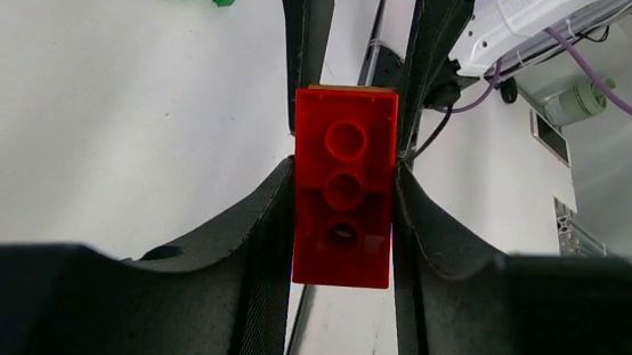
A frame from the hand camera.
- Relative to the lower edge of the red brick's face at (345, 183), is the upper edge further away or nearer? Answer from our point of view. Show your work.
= Normal (right, down, forward): [-0.12, 0.23, -0.97]
Result: Nearer.
